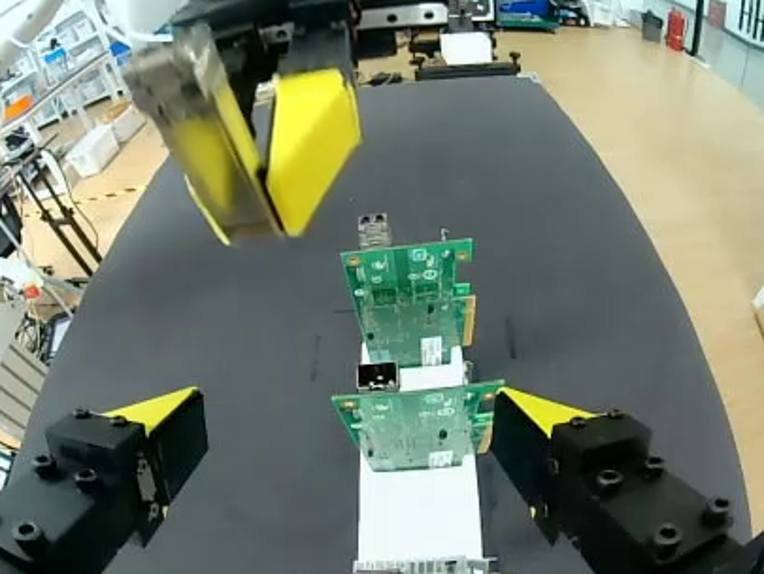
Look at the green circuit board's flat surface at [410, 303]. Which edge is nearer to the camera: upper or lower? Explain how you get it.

Normal (right, down, forward): x=0.04, y=0.76, z=-0.65
Result: upper

